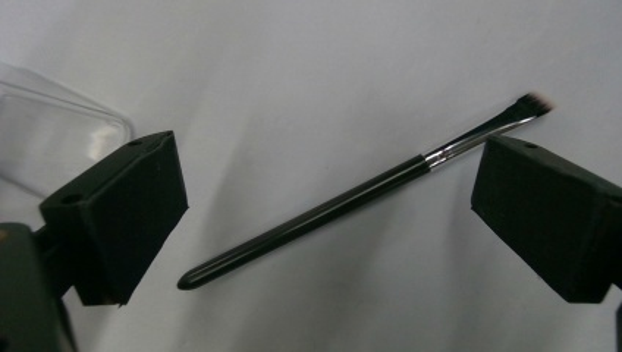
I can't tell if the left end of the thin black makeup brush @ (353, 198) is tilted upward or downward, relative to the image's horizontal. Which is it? down
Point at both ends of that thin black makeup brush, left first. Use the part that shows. (177, 285) and (548, 101)
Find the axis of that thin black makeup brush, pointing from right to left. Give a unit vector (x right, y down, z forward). (-0.89, 0.45, 0.04)
